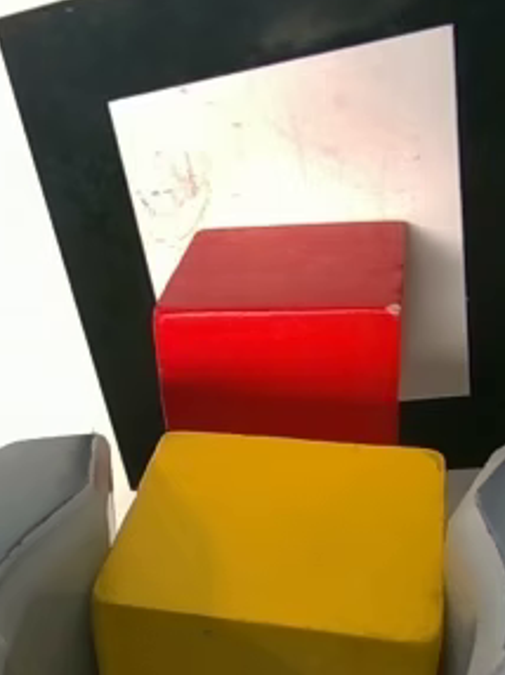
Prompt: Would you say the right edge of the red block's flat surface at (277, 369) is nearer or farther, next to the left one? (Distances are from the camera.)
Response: Nearer

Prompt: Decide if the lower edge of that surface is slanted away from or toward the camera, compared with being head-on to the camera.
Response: Away from the camera

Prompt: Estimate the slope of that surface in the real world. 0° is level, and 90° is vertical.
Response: 1°

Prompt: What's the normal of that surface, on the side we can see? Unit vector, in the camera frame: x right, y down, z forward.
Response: (-0.16, 0.43, -0.89)

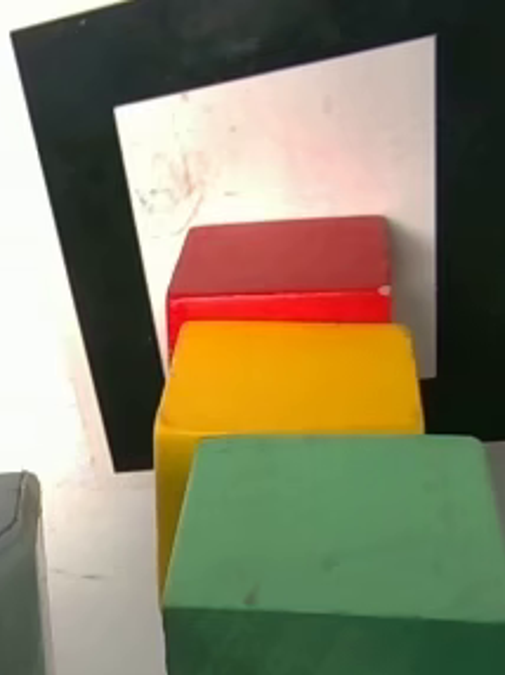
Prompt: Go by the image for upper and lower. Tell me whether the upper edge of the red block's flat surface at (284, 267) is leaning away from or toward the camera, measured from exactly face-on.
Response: Away from the camera

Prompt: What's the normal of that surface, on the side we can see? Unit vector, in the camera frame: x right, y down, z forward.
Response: (-0.04, -0.91, -0.42)

